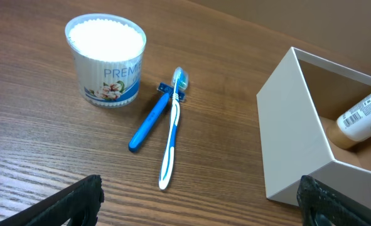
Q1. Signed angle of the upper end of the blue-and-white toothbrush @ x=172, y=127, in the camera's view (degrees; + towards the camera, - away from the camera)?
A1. -36

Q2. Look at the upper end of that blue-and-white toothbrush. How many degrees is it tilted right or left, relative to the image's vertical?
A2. 8° right

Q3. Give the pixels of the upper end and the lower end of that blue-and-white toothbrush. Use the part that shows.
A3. x=181, y=67 and x=164, y=190

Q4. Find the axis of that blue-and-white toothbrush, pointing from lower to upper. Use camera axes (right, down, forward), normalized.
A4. (0.08, -0.80, 0.60)

